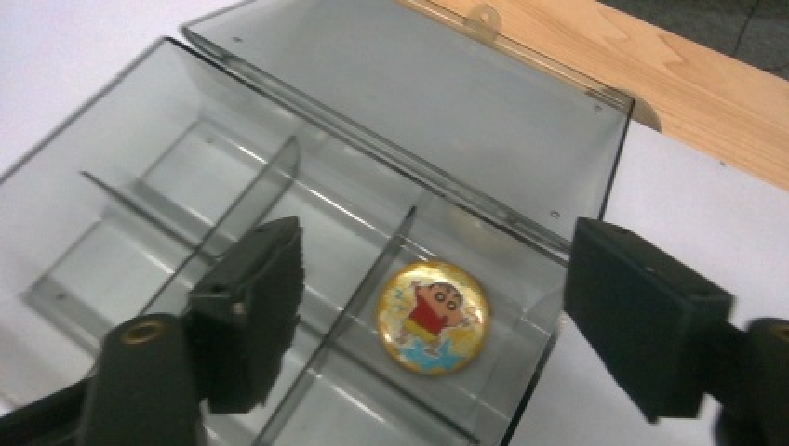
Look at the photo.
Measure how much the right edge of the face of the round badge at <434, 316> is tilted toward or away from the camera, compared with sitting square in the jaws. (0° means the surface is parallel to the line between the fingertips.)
Away by 1°
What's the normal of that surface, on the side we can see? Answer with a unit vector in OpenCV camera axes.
(0.03, -0.32, -0.95)
